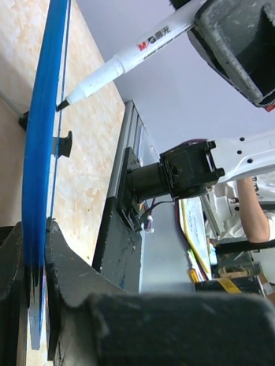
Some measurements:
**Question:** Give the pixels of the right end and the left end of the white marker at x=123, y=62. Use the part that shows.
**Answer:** x=207, y=3 and x=56, y=109

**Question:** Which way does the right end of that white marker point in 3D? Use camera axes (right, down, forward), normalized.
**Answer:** (0.82, -0.55, 0.14)

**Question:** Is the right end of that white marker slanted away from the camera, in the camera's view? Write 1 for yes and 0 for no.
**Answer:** 1

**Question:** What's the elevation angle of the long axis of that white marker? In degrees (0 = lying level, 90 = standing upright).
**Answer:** 61 deg

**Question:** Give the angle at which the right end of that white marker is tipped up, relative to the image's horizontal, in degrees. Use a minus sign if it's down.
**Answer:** 35

